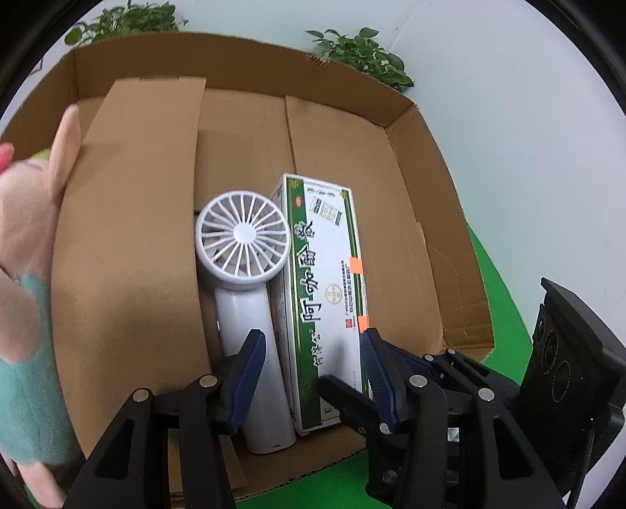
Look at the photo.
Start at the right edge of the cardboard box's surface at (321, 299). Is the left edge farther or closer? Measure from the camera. Closer
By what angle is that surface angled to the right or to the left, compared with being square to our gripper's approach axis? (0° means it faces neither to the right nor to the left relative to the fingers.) To the right by 30 deg
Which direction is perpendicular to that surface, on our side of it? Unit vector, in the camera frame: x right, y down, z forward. [0.47, -0.26, -0.84]
